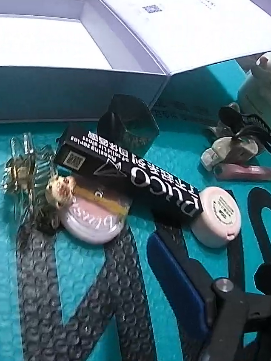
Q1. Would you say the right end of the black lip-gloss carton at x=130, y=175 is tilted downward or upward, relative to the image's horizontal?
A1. Down

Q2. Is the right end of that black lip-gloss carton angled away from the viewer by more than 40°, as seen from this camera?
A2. No

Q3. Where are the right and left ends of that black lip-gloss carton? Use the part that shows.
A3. x=201, y=212 and x=58, y=140

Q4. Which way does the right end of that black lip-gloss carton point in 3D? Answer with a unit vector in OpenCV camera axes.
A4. (0.82, 0.40, 0.41)

